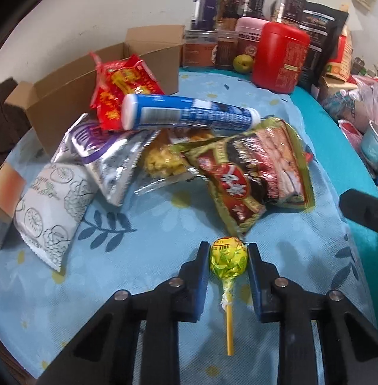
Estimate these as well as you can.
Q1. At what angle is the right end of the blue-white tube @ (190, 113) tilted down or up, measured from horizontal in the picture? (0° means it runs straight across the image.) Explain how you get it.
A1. Ends: right (259, 123); left (121, 112)
Result: 5 degrees down

